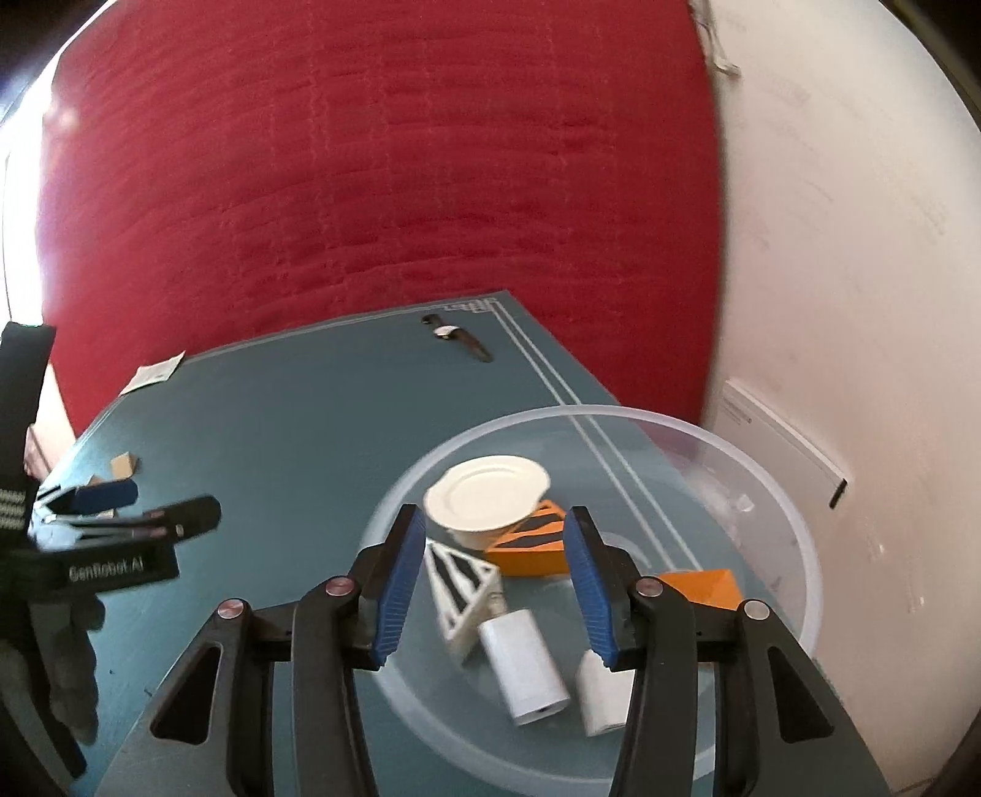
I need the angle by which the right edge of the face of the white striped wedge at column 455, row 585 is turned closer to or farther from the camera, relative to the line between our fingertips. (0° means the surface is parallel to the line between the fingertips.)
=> closer by 6°
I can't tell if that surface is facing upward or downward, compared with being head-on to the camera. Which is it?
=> up
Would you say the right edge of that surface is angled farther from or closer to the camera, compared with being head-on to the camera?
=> closer
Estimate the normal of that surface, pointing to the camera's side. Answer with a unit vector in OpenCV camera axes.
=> (-0.09, -0.85, -0.52)
